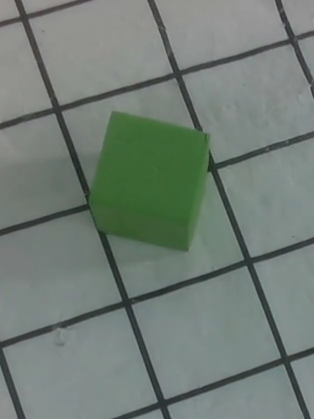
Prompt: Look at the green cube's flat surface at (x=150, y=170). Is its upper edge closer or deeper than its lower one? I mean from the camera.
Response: Deeper

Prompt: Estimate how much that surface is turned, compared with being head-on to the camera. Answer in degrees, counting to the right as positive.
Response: -2

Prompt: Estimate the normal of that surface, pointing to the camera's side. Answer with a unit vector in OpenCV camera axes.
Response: x=-0.03, y=-0.28, z=-0.96

